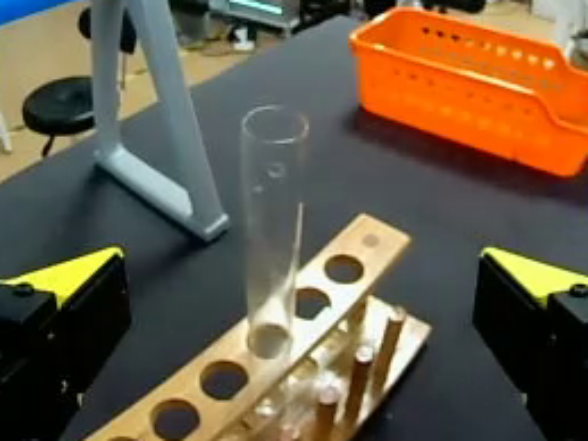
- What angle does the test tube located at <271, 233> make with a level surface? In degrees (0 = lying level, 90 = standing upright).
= 87 degrees
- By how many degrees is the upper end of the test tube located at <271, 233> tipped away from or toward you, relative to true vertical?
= 1 degree toward me
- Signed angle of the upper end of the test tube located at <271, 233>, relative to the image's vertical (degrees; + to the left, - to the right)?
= -2
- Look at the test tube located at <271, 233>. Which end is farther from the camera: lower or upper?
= the lower end
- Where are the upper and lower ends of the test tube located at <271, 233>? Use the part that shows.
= <275, 106> and <268, 360>
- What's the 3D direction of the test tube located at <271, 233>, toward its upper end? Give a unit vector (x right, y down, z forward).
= (0.05, -0.71, -0.70)
